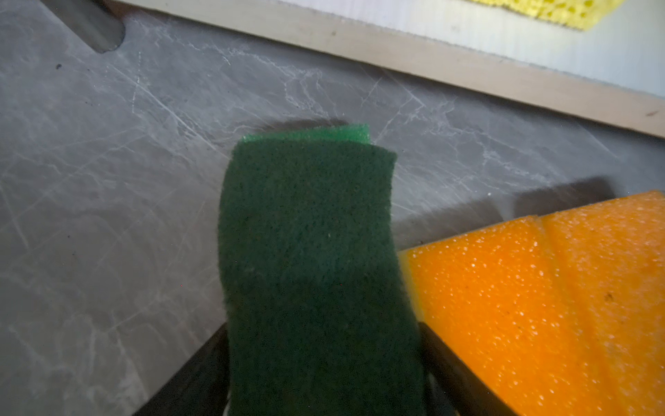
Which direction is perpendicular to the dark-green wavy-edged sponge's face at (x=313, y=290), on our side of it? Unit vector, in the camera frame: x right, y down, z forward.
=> [0.10, -0.25, -0.96]
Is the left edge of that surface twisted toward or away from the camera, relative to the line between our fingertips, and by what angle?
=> 3 degrees toward
